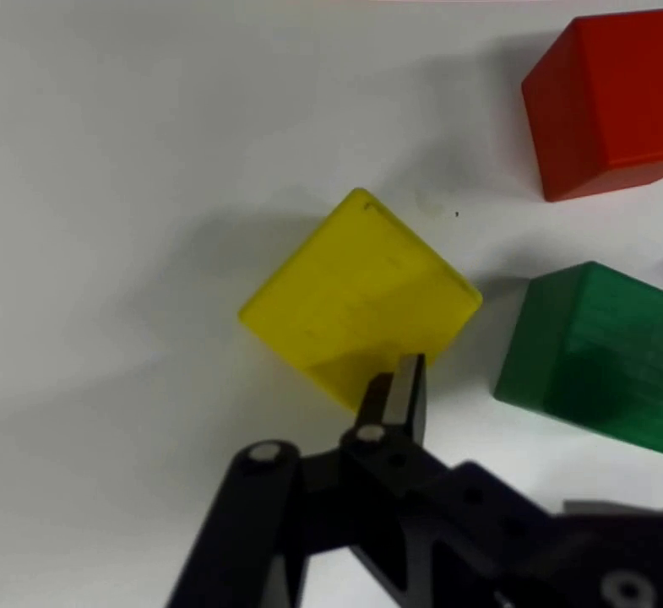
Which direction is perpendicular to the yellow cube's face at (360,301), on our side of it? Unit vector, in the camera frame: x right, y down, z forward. [0.03, -0.04, -1.00]
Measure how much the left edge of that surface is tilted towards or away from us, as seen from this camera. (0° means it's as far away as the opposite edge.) towards us by 5°
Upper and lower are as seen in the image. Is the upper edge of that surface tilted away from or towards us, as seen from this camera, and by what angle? away from us by 3°
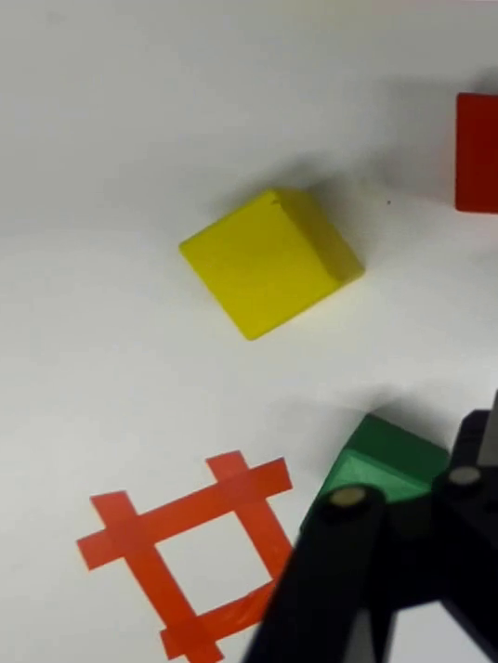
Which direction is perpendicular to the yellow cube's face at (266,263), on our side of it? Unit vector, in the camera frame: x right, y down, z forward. [-0.36, 0.21, -0.91]
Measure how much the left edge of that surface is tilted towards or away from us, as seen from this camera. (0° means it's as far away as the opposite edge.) away from us by 20°
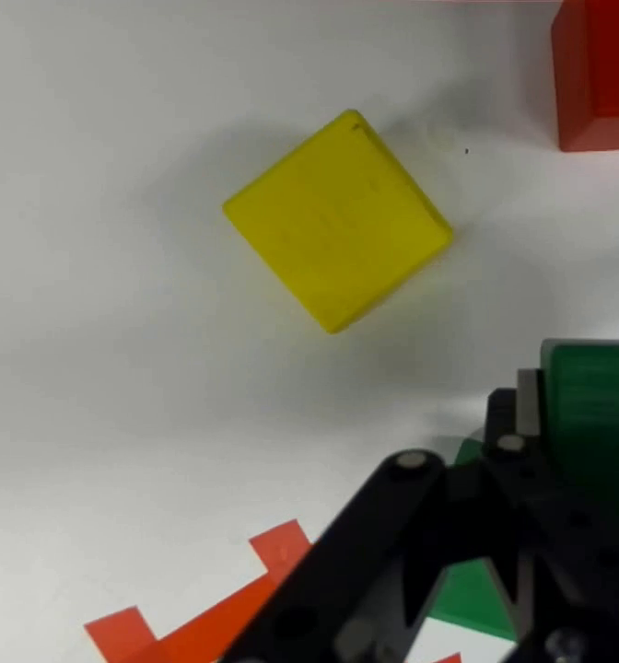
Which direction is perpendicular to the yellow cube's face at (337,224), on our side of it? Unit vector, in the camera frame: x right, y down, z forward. [-0.15, 0.06, -0.99]
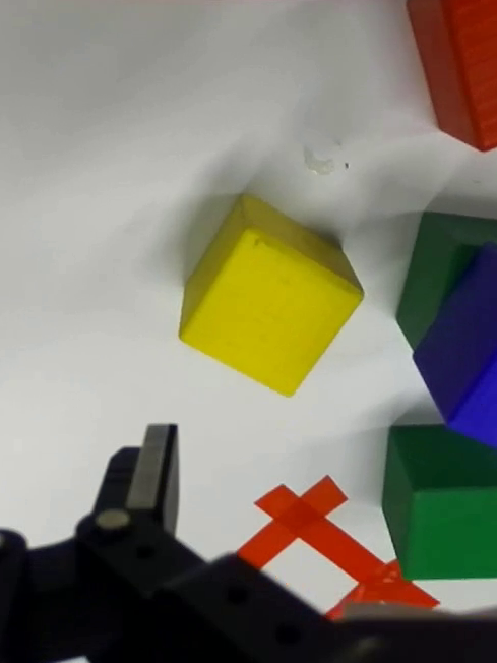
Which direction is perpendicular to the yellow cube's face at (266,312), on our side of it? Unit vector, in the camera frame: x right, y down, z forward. [0.03, 0.41, -0.91]
